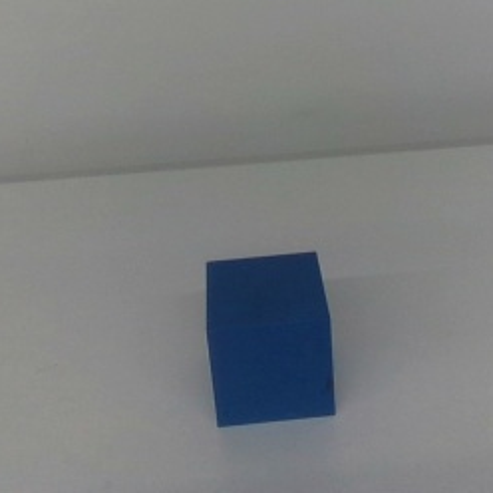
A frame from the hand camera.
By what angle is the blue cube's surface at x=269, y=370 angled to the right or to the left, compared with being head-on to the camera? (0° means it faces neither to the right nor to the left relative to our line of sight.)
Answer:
5 degrees right
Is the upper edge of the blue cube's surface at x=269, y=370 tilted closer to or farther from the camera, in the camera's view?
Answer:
closer
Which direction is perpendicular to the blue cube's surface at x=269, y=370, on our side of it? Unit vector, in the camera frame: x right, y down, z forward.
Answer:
[0.04, 0.58, -0.81]
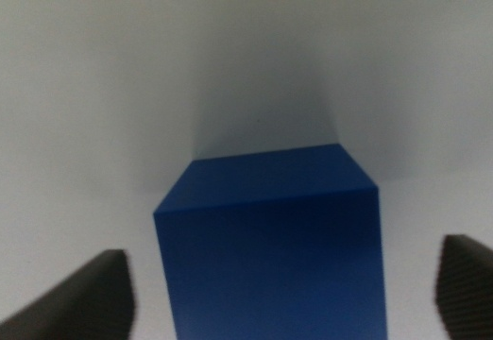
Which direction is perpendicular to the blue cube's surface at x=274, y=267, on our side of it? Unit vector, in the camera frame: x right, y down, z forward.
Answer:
[-0.05, 0.22, -0.97]
